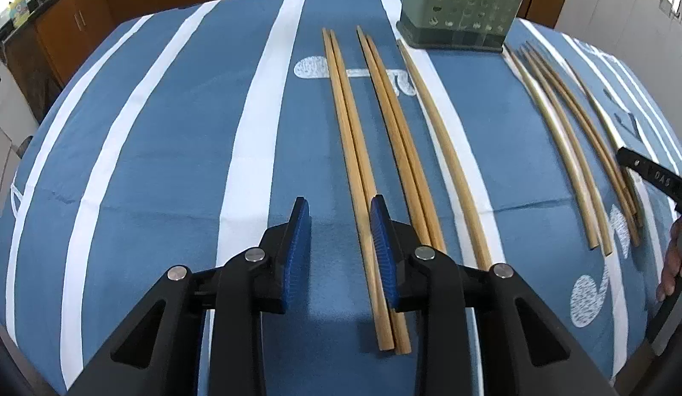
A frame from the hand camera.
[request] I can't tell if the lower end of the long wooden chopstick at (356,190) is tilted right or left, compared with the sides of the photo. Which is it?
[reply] Right.
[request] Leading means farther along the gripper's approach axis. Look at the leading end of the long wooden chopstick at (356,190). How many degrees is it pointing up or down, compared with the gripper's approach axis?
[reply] Up by 36 degrees.
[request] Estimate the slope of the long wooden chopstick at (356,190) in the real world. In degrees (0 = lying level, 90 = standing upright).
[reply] 0 degrees.
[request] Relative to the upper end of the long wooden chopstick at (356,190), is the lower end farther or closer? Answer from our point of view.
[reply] Closer.
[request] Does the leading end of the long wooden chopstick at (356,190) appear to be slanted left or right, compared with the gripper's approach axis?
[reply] Left.
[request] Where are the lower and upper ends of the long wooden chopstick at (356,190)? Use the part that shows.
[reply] (386,350) and (325,28)
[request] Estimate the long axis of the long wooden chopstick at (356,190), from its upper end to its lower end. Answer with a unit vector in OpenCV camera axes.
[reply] [0.14, 0.89, -0.43]
